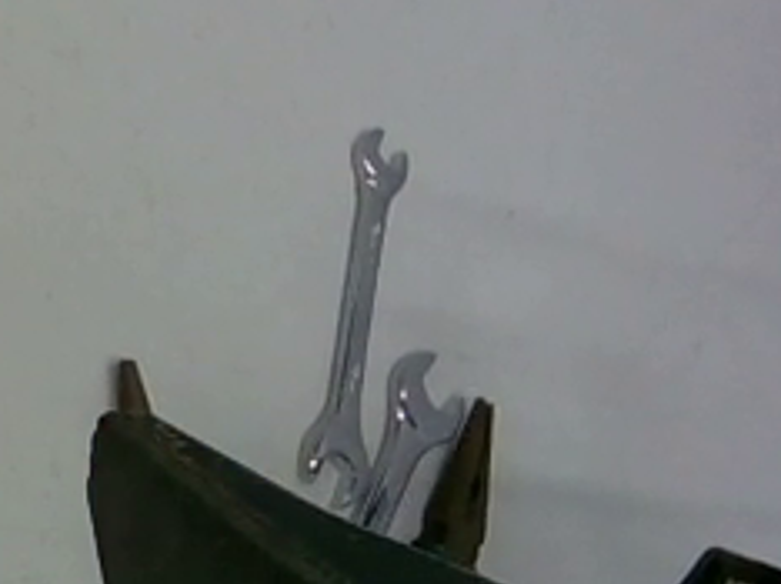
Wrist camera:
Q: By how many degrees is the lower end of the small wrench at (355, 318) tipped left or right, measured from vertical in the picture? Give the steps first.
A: Ends: lower (325, 506); upper (385, 128)
Result: 9 degrees left
